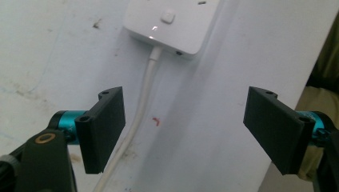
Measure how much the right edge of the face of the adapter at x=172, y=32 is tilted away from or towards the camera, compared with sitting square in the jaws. 1 degree towards the camera
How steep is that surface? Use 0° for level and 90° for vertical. 1 degree
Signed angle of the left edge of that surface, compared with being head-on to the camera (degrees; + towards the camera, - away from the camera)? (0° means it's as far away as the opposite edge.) 0
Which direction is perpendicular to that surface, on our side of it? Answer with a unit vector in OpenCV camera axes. [-0.02, 0.00, -1.00]
